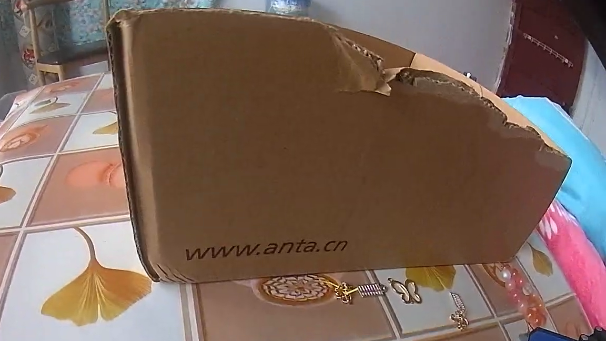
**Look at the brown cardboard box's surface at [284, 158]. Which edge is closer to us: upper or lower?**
upper

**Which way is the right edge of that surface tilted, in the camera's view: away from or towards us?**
away

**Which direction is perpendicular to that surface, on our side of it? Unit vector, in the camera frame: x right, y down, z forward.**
(0.35, 0.54, -0.76)

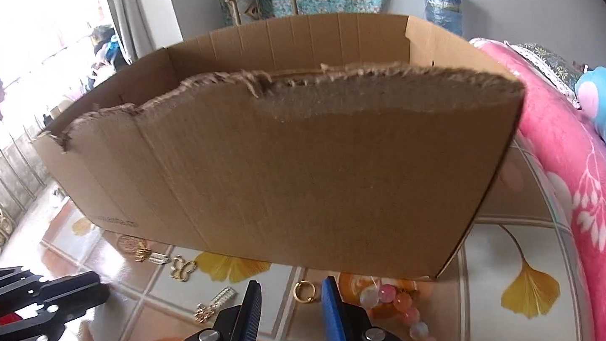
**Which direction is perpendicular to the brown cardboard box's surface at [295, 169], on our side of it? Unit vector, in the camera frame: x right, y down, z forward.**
(-0.20, 0.65, -0.73)

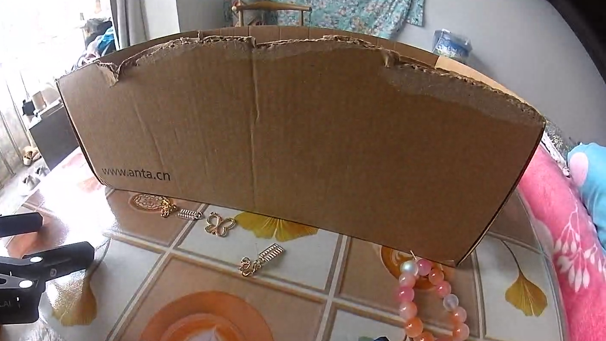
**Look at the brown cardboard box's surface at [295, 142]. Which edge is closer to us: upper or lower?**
upper

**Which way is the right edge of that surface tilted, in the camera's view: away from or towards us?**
towards

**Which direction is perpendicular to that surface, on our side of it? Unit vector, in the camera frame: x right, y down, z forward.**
(-0.23, 0.55, -0.81)

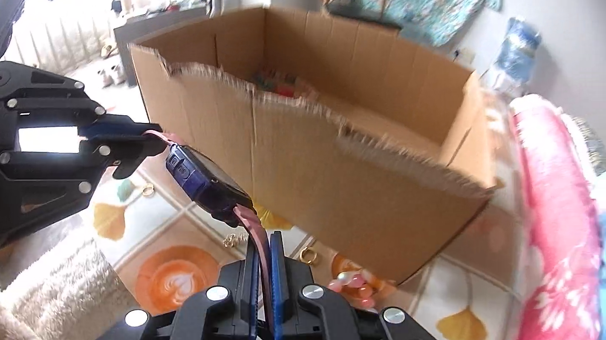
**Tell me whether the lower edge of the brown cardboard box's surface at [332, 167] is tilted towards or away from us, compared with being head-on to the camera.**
away

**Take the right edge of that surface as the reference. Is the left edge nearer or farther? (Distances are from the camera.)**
farther

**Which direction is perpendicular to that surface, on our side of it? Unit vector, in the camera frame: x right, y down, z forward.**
(-0.52, 0.58, -0.63)

